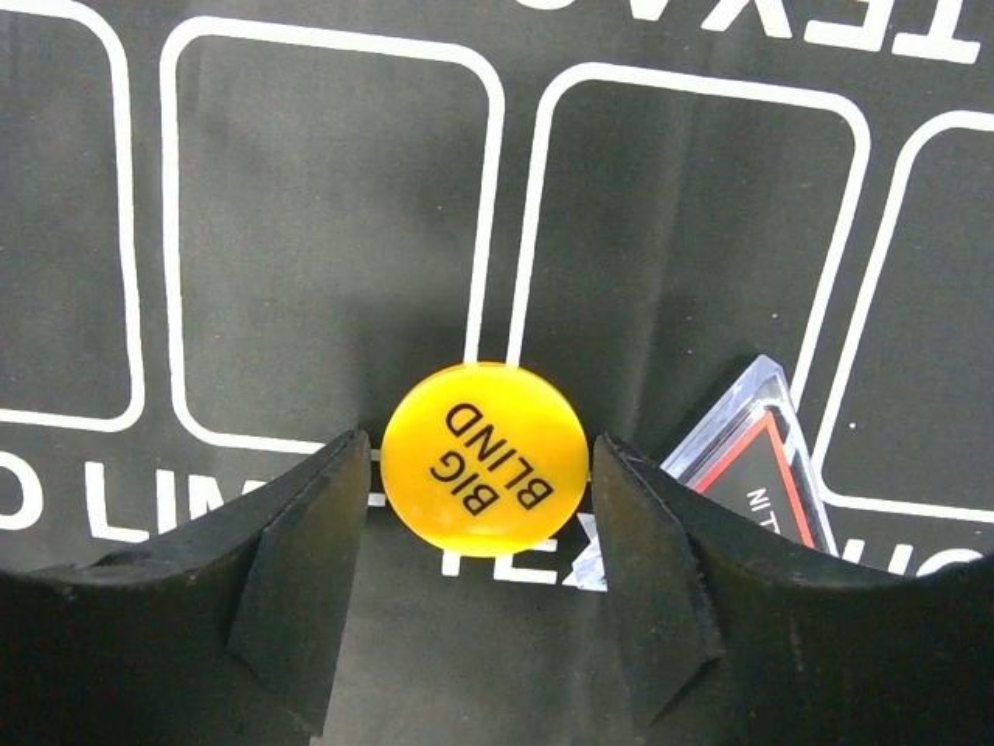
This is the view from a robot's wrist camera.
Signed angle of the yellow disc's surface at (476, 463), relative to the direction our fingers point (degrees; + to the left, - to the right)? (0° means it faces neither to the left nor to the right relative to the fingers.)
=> -1
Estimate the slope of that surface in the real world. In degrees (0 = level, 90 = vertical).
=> 9°
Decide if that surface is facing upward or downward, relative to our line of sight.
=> Down
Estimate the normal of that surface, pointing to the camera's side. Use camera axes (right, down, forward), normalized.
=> [0.02, 0.16, -0.99]
